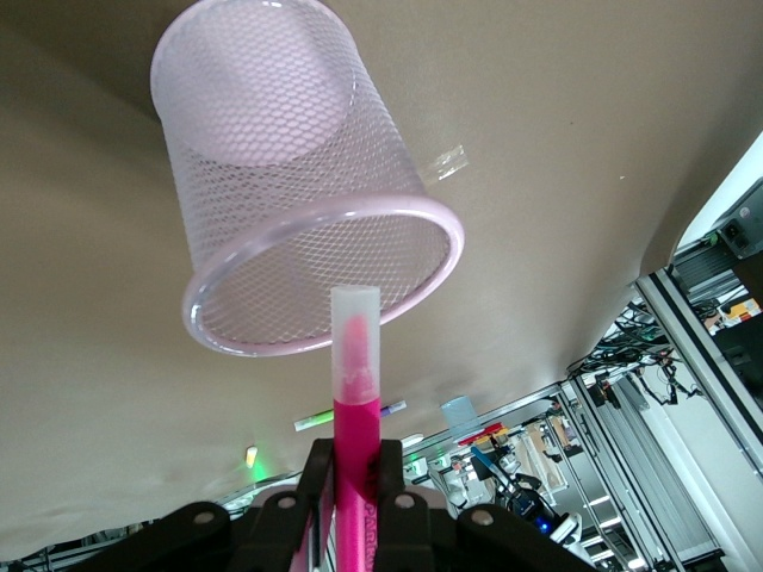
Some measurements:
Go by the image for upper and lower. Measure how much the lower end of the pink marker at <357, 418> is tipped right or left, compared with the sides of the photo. 0°.
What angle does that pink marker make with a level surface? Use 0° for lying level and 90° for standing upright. 56°.
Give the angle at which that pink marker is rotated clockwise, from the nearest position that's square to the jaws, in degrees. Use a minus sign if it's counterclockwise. 1
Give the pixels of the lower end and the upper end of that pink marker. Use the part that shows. <357, 571> and <356, 286>
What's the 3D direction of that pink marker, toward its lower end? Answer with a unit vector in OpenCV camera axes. [0.00, 1.00, 0.04]
